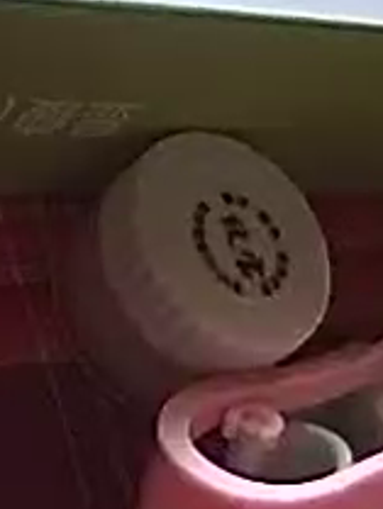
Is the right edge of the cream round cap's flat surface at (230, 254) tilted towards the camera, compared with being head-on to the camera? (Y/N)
N

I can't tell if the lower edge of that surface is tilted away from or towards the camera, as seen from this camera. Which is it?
Towards the camera.

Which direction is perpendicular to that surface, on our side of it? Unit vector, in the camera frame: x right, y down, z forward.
x=0.57, y=-0.43, z=-0.70

